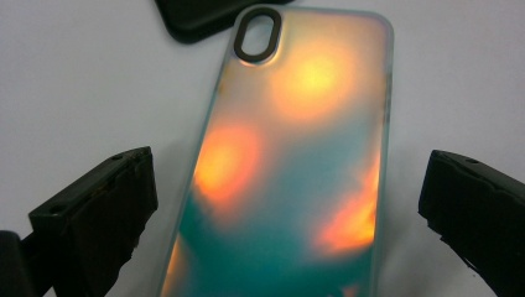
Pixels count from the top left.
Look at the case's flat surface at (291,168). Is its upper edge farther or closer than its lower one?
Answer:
Farther
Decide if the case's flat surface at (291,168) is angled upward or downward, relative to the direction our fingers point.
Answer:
Upward
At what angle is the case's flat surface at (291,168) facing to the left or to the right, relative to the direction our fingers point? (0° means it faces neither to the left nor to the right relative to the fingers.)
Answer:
To the left by 6 degrees
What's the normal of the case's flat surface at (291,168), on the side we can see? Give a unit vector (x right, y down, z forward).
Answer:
(-0.08, -0.31, -0.95)
